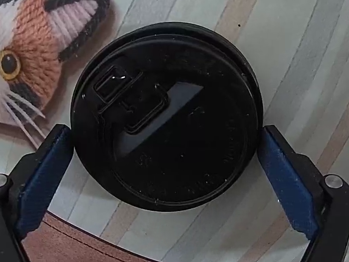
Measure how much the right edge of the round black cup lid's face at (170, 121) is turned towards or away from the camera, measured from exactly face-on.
Towards by 2 deg
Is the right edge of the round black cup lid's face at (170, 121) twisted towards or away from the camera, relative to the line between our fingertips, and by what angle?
Towards by 5 deg
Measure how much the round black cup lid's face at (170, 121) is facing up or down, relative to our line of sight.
Down by 20 deg
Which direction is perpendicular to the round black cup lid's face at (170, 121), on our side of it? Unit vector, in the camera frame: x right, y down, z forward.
x=-0.02, y=0.38, z=-0.93
